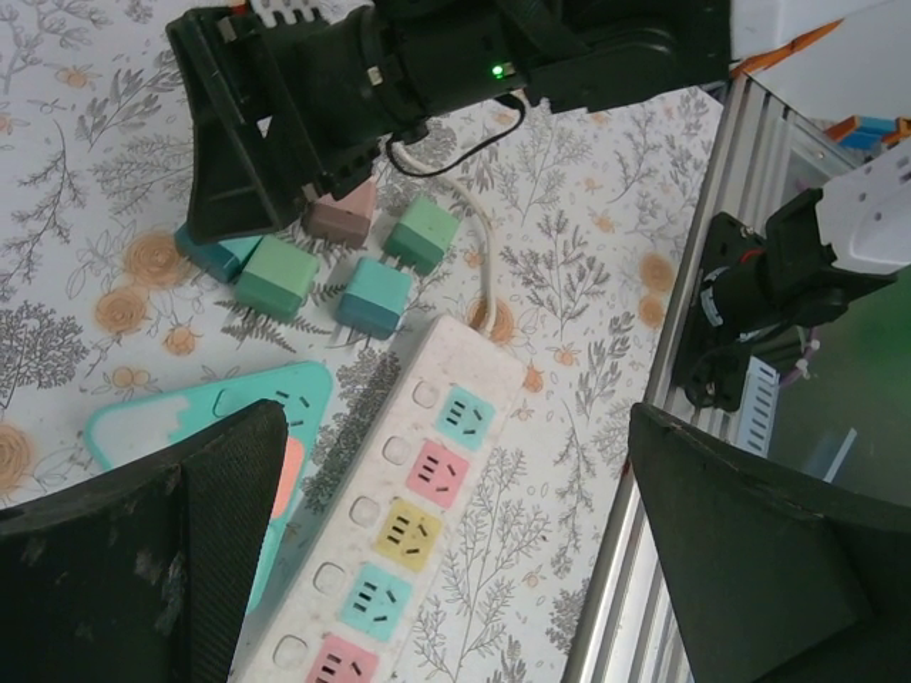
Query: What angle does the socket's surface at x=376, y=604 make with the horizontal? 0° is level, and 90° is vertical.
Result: 0 degrees
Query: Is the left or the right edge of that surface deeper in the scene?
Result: Right
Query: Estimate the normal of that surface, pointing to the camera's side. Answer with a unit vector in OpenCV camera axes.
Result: (0.36, -0.26, -0.89)
